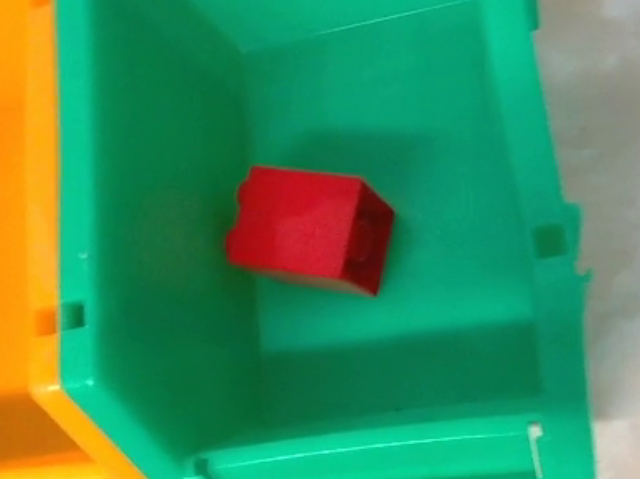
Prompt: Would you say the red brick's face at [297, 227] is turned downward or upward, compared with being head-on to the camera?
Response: Up

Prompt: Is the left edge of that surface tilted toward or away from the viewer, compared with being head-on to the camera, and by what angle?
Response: Away by 26°

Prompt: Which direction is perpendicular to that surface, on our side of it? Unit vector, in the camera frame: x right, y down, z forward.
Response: (-0.40, -0.25, -0.88)

